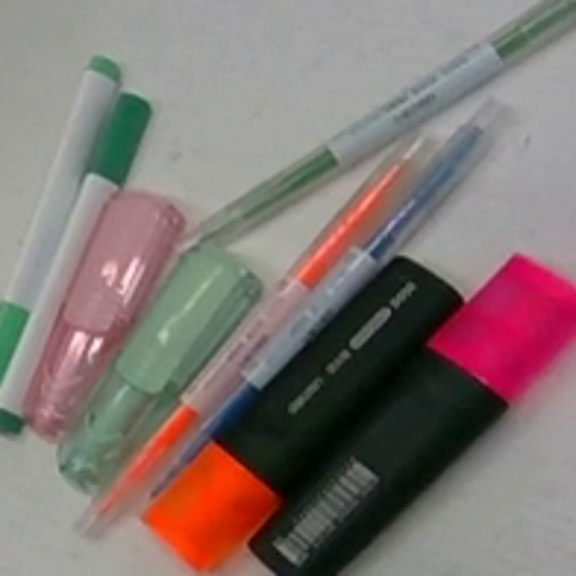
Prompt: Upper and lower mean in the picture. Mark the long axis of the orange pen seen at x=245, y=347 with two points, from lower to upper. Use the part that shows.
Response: x=86, y=533 and x=425, y=136

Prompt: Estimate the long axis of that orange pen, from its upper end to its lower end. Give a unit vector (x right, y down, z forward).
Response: [-0.62, 0.78, -0.11]

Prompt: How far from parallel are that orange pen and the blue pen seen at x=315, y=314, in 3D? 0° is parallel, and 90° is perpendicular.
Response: 3°.

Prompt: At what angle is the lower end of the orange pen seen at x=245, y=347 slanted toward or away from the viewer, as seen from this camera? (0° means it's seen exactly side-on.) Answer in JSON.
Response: {"direction": "toward", "degrees": 3}

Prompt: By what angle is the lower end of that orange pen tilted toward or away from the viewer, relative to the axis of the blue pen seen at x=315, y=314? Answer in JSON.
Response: {"direction": "away", "degrees": 1}

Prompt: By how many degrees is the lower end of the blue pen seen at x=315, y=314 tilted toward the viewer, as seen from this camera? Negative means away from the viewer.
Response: 8

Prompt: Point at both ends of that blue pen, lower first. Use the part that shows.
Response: x=150, y=492 and x=506, y=109

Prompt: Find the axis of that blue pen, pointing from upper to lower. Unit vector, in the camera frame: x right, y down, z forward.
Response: [-0.65, 0.75, -0.13]

